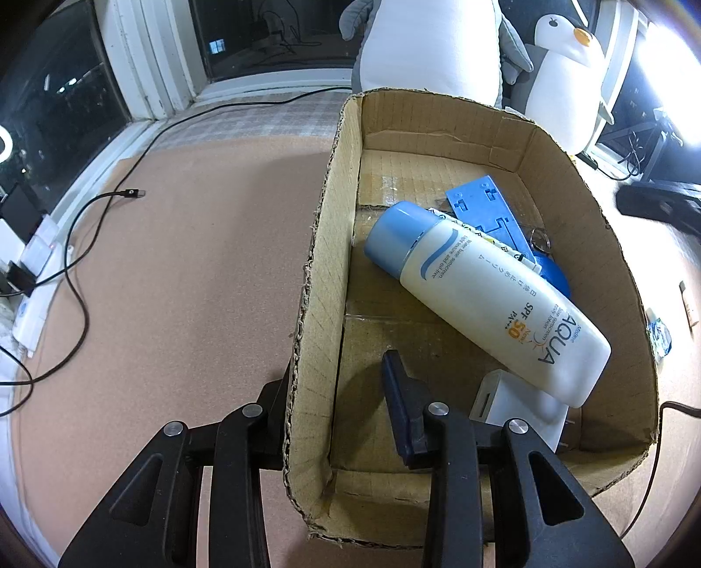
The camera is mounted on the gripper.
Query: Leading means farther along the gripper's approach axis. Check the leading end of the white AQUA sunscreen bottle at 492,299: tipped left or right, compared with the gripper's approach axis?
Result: Left
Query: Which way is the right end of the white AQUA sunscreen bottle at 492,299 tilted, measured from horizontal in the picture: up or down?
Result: Down
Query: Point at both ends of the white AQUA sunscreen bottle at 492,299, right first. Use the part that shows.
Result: 592,391 and 378,218
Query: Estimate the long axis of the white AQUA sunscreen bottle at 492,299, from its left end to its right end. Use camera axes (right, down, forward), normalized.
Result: (0.65, 0.58, -0.49)
